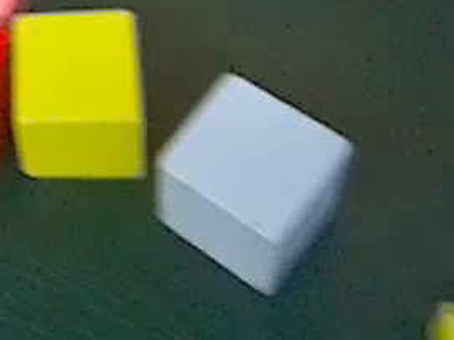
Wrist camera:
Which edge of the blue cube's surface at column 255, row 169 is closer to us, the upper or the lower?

the lower edge

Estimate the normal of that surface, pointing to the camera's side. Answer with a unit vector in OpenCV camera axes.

[0.06, -0.43, -0.90]

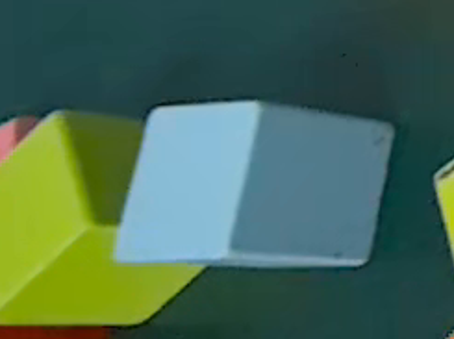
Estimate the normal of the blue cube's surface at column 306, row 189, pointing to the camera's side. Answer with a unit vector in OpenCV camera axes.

[0.56, 0.02, -0.83]

